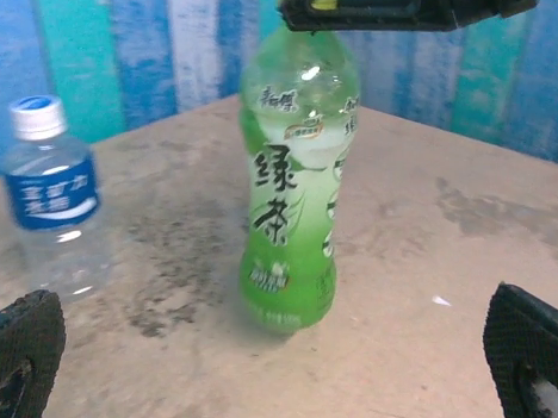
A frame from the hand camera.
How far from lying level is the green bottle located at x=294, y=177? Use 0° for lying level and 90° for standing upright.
89 degrees
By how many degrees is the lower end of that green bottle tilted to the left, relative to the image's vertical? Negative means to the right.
3
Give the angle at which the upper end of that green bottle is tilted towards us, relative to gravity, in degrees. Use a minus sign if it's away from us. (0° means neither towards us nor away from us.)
-1
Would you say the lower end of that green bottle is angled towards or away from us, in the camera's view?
Away
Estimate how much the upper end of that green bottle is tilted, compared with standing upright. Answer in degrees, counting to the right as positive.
0
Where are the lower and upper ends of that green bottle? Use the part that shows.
x=285, y=333 and x=303, y=26
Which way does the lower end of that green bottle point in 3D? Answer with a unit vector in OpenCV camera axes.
(-0.04, 0.85, 0.53)
